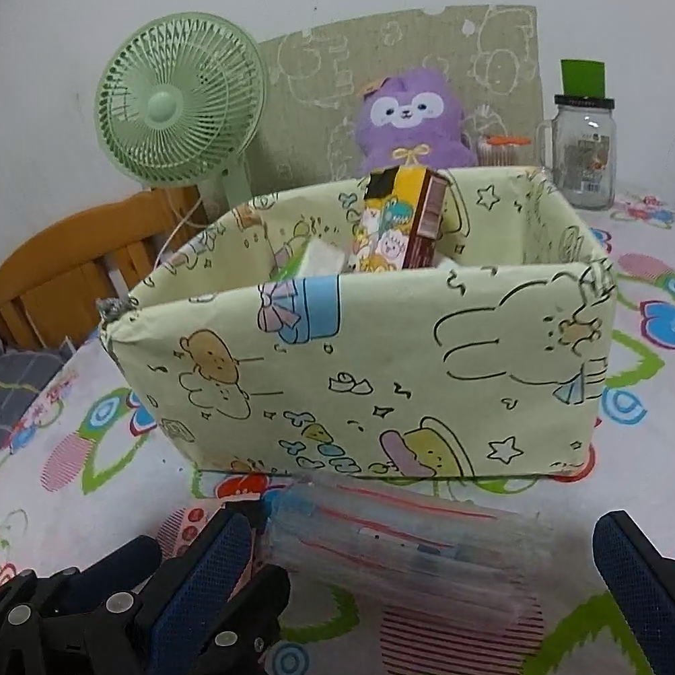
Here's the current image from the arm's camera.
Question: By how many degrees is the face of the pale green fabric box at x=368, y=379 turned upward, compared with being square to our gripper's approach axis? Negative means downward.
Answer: -29

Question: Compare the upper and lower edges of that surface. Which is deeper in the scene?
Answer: the lower edge

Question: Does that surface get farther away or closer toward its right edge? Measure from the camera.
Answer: closer

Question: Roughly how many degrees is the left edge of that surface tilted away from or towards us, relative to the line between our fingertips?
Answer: away from us by 4 degrees

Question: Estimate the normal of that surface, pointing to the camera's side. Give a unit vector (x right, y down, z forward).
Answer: (-0.22, 0.58, -0.78)

